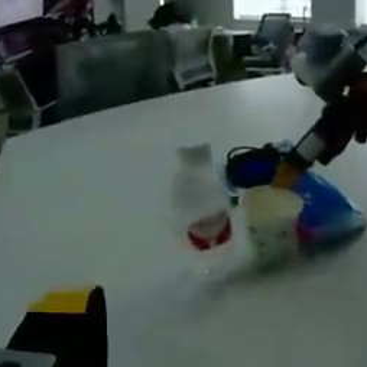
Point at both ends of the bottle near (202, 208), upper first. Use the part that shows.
(192, 145) and (215, 271)
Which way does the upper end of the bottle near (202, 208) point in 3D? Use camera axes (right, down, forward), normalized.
(-0.16, -0.91, -0.39)
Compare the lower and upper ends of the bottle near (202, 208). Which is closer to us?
Upper.
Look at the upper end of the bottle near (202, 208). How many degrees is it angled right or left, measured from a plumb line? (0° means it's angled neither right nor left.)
3 degrees right.
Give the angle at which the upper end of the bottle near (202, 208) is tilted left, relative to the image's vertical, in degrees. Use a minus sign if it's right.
10
